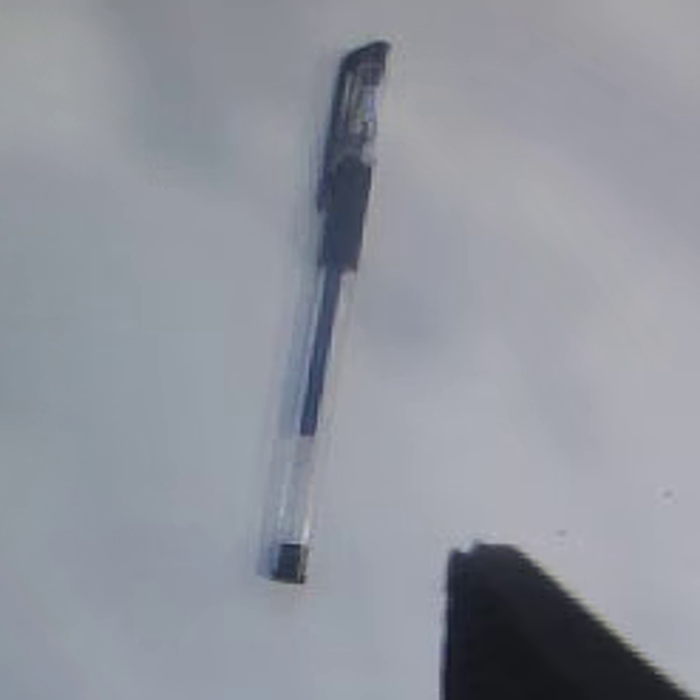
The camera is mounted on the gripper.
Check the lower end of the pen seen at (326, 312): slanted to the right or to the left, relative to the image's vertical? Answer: to the left
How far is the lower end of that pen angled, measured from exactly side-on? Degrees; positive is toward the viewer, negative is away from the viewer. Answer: 18
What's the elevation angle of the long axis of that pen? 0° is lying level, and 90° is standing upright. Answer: 3°
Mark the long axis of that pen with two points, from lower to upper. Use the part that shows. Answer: (284, 582) and (368, 41)
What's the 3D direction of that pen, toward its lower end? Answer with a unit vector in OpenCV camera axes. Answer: x=-0.14, y=0.95, z=-0.27
